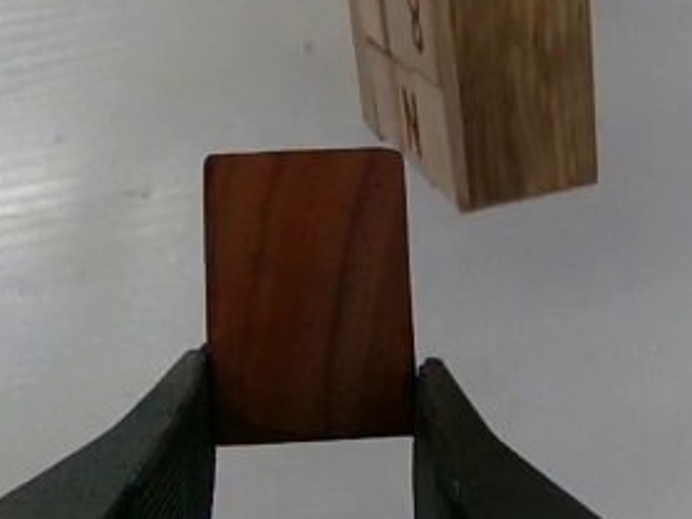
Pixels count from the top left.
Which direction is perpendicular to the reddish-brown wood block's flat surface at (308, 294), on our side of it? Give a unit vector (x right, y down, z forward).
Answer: x=0.05, y=-0.03, z=-1.00
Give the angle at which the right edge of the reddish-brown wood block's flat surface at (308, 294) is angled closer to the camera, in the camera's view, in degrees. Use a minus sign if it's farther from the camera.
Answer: -1
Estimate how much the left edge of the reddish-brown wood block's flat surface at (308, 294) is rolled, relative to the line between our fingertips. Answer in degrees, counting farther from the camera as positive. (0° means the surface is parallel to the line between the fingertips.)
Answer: -4
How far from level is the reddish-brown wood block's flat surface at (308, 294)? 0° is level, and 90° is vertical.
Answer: 23°.
